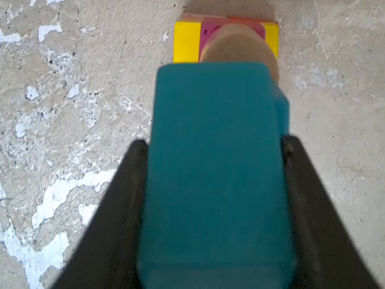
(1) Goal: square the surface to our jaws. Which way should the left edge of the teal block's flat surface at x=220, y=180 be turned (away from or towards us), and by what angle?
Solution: 0 deg.
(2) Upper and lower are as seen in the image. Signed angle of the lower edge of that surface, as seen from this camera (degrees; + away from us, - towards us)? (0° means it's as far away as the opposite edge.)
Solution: -23
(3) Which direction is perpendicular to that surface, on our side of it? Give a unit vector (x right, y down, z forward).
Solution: [-0.03, -0.45, -0.89]
